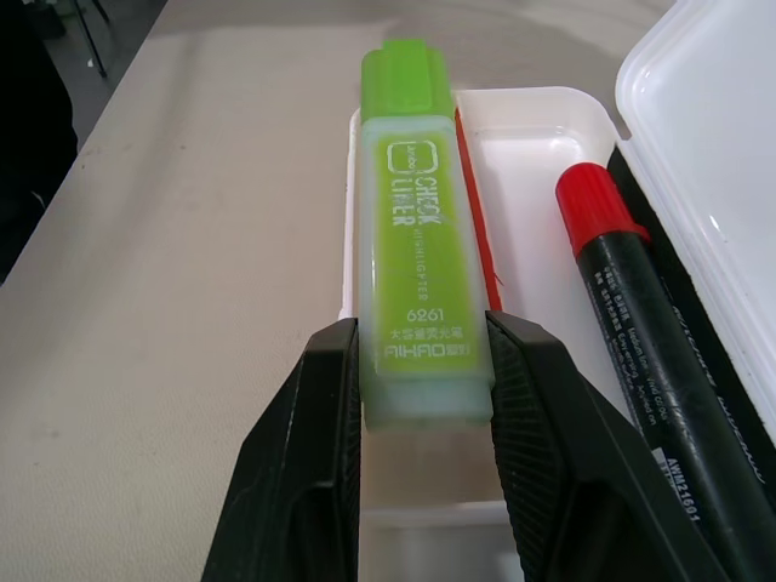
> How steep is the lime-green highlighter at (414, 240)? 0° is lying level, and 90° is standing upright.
3°
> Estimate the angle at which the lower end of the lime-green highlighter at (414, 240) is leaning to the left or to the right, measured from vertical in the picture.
right by 4°
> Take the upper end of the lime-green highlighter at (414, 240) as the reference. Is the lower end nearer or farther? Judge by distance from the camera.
nearer
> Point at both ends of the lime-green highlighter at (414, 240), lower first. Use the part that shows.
(426, 426) and (401, 40)
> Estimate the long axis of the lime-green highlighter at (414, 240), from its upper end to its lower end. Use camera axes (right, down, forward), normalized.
(0.02, 0.86, -0.51)
